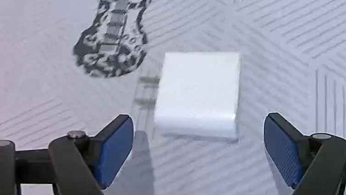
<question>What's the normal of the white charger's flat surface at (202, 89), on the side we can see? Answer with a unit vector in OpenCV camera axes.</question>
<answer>x=-0.23, y=-0.37, z=-0.90</answer>
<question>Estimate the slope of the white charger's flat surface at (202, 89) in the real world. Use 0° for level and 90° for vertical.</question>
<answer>3 degrees</answer>
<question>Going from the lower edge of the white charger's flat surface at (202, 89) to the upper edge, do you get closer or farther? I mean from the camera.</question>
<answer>Farther</answer>
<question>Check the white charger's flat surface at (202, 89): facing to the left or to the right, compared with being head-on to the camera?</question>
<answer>Left</answer>
